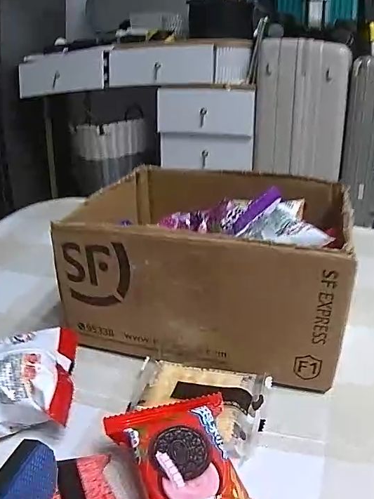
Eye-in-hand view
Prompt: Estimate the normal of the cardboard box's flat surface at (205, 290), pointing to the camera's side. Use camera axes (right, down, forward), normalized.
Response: x=-0.34, y=0.40, z=-0.85

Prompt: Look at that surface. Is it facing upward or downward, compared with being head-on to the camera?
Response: down

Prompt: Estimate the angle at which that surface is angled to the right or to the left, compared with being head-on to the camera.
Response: 20 deg left

